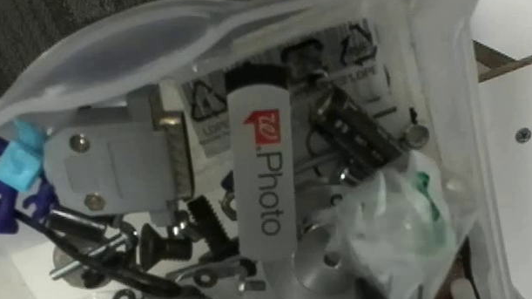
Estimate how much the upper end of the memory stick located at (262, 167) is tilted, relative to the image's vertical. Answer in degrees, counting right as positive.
-5
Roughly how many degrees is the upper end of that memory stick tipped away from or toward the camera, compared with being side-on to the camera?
11 degrees toward the camera
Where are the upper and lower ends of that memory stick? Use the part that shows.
(253, 65) and (272, 263)
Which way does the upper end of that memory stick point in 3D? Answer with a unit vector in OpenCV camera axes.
x=-0.09, y=-0.98, z=-0.17
